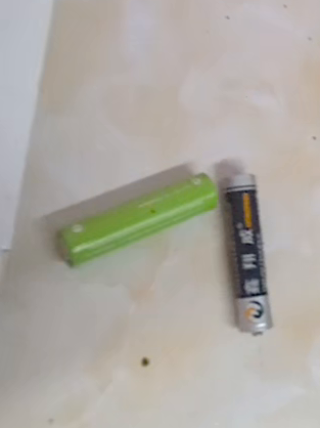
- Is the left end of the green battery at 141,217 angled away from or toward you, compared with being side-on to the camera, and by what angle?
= toward me by 18°
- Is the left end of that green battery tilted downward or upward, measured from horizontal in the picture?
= downward
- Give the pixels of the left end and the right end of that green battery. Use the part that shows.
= 62,251 and 215,185
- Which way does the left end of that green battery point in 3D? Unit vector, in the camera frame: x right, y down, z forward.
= (-0.87, 0.36, -0.33)
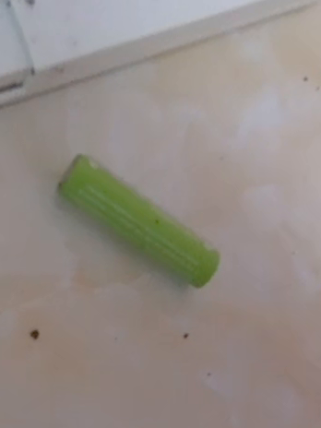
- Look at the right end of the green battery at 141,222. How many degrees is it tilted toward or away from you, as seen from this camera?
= away from me by 15°
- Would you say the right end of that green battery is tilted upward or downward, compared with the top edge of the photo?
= downward
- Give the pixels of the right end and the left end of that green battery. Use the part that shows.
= 213,274 and 68,169
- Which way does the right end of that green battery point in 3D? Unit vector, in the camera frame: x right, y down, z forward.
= (0.80, 0.54, 0.26)
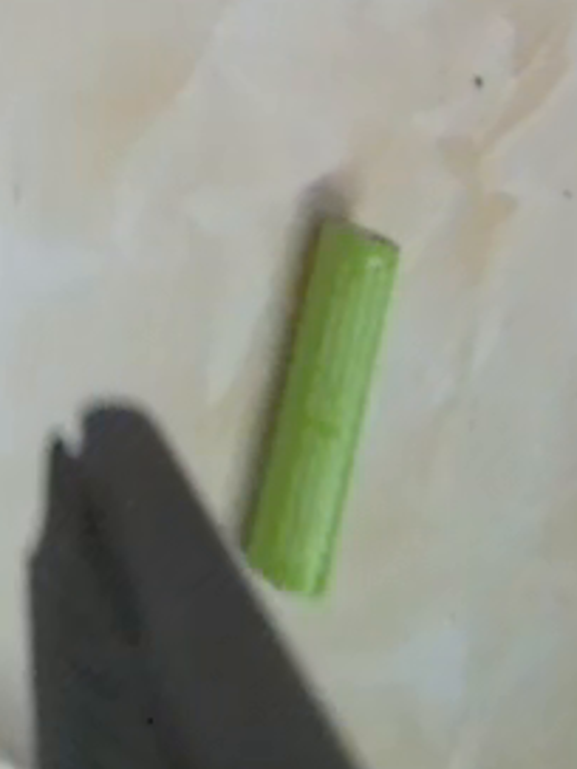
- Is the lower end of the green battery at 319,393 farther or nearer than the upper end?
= farther
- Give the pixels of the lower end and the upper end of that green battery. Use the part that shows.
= 276,590 and 359,208
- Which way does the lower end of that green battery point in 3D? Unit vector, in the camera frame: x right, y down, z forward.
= (-0.28, 0.95, 0.16)
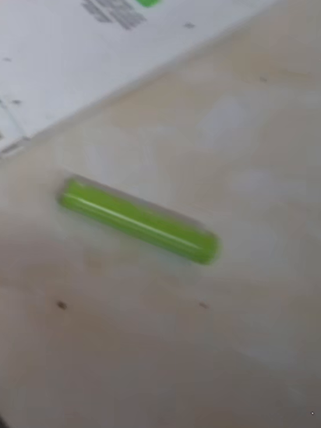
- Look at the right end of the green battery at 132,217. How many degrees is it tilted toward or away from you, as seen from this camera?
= away from me by 15°
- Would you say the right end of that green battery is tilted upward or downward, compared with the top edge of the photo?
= downward
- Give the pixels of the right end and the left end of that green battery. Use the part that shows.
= 217,253 and 63,187
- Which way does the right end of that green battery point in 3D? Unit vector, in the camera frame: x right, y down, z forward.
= (0.88, 0.37, 0.29)
